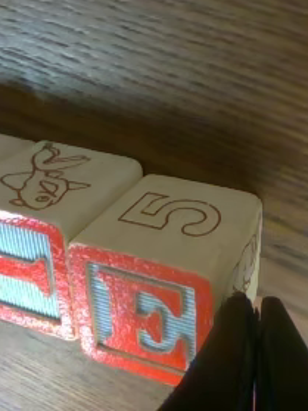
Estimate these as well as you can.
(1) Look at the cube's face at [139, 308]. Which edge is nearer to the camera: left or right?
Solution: right
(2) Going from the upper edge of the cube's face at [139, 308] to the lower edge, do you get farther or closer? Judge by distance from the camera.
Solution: farther
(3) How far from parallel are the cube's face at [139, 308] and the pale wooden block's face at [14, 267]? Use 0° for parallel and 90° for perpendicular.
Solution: 0°
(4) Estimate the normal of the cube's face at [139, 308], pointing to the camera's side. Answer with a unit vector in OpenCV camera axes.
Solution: x=-0.44, y=0.45, z=-0.78
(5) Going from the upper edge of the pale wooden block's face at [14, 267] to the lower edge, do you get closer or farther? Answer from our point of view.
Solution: farther
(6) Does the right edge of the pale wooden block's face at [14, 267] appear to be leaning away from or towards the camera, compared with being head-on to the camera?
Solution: towards
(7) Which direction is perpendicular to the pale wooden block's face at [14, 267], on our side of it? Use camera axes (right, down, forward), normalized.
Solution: x=-0.44, y=0.45, z=-0.77
